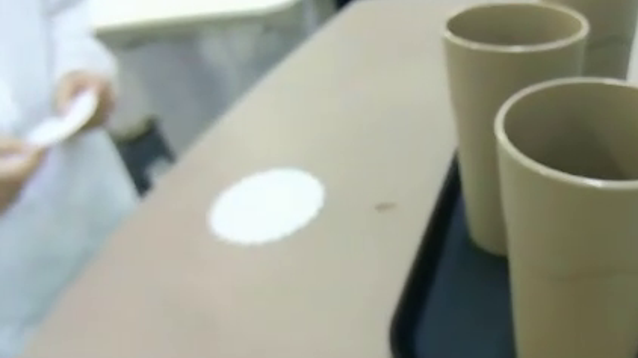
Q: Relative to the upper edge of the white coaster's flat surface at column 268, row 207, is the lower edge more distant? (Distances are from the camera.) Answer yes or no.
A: No
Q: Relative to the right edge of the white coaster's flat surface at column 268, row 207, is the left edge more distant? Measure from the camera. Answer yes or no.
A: Yes
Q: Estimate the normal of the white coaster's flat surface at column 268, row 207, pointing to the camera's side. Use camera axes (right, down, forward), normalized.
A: (-0.20, -0.81, -0.55)
